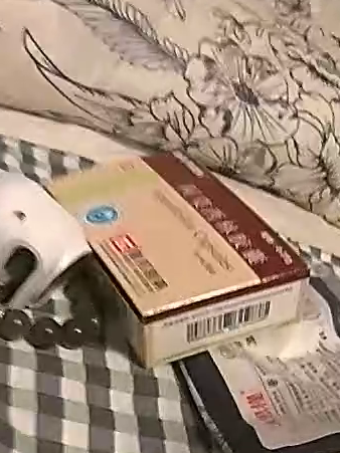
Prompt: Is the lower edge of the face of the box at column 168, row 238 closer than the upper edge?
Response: Yes.

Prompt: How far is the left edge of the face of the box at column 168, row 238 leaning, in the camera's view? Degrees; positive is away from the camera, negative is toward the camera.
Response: 1

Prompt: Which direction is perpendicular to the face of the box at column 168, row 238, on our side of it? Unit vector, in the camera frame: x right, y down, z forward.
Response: (-0.01, -0.80, -0.61)

